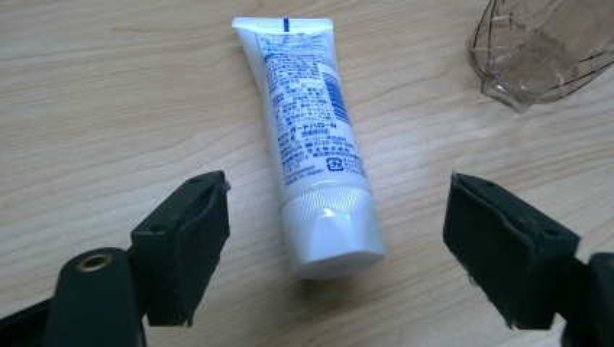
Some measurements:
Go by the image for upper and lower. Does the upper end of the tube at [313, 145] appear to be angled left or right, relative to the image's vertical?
left

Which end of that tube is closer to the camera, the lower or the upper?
lower

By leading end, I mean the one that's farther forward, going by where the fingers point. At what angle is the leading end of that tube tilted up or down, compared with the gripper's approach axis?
40° up

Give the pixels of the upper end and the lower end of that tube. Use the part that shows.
[280, 5] and [345, 276]

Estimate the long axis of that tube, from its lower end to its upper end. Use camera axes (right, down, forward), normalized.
(-0.18, -0.84, 0.51)

